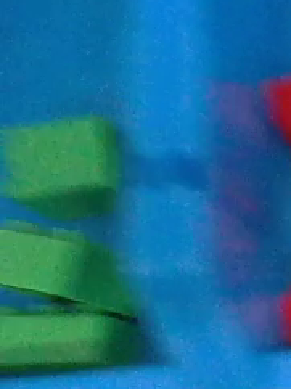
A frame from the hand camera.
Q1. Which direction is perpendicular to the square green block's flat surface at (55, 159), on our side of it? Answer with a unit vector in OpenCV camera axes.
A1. x=-0.39, y=-0.27, z=-0.88

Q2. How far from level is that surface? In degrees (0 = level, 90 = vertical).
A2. 2 deg.

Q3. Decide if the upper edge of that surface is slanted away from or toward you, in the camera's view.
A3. Away.

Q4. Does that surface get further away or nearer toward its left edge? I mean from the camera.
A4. Further away.

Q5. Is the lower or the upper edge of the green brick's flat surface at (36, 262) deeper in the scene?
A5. Upper.

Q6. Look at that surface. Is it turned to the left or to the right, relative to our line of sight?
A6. Left.

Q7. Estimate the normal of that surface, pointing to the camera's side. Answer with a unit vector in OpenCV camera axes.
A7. x=-0.35, y=-0.33, z=-0.88

